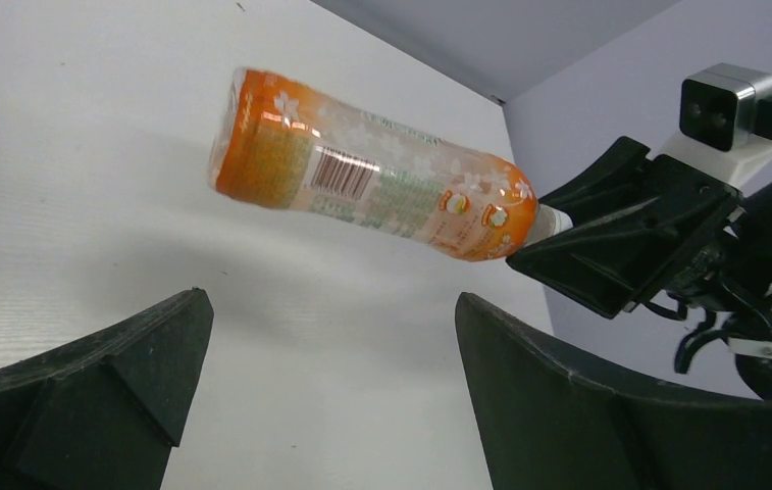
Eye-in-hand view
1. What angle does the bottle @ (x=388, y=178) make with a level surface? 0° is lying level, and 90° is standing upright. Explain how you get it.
Ends: left (x=219, y=121); right (x=562, y=239)
Axis, right to left (right, down, forward): [-0.88, -0.25, -0.41]
Up: [0.68, -0.30, -0.67]
Result: 14 degrees
